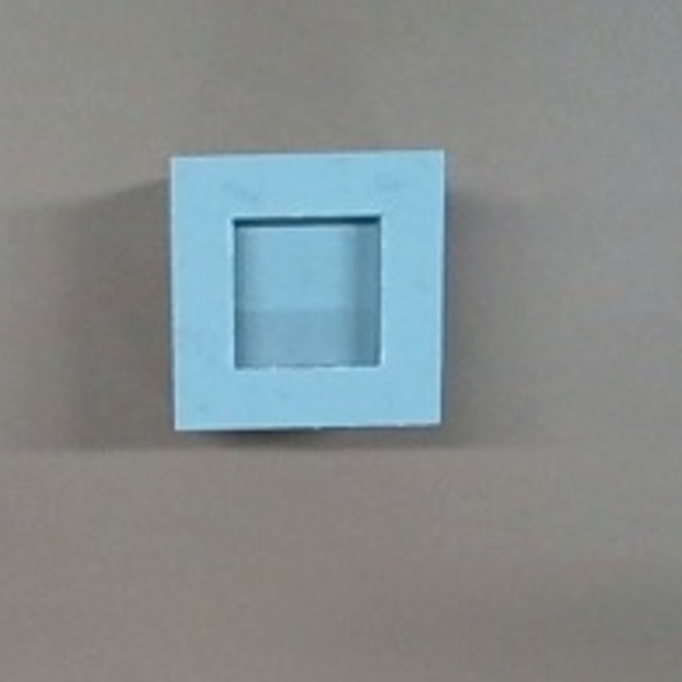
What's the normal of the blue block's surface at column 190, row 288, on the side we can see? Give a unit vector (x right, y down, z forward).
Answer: [0.17, 0.07, -0.98]
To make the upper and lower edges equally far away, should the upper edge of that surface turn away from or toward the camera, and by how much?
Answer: Turn it 2 degrees away from the camera
